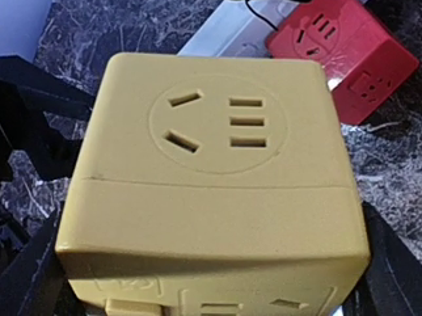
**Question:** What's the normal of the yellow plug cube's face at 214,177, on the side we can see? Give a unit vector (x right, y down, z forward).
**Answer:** x=0.06, y=-0.62, z=-0.78

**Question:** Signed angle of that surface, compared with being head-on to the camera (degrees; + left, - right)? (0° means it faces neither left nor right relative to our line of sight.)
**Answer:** -5

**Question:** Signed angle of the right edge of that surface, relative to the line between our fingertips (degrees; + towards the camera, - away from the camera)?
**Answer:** -5

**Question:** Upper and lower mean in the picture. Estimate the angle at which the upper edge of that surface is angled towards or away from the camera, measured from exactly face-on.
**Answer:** 36° away.

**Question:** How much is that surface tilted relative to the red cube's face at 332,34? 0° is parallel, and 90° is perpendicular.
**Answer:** 53°.

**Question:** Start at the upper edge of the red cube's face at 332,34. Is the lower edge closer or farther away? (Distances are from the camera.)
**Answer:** Closer.

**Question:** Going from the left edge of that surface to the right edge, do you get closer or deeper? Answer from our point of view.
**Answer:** Closer.

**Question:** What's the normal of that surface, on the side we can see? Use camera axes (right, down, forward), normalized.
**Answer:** x=-0.66, y=-0.10, z=-0.74

